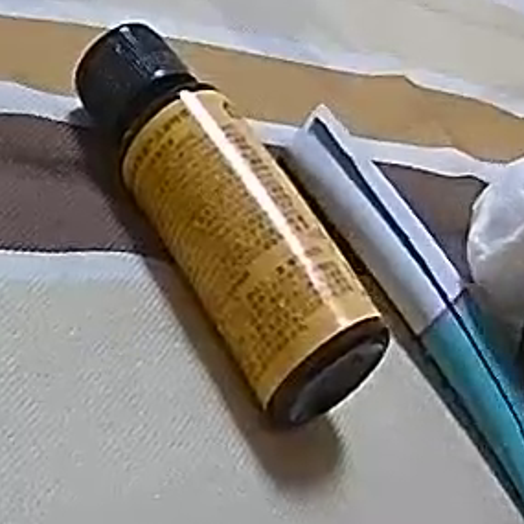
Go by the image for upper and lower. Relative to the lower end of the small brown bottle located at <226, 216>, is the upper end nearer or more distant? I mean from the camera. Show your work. Ends: upper <101, 37>; lower <336, 404>
Axis, lower to upper (right, down, forward): [-0.52, -0.75, 0.40]
Result: More distant.
